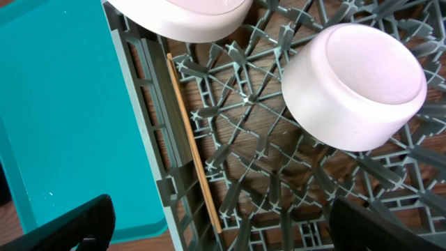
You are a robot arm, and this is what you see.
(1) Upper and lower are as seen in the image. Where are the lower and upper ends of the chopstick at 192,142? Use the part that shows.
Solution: 218,234 and 167,53
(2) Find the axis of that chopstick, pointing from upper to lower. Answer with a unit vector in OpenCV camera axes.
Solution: x=0.26, y=0.96, z=0.05
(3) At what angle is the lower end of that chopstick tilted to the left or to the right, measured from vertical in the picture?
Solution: Right by 16°.
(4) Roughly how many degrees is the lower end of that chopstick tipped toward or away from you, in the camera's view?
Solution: Away by 6°.
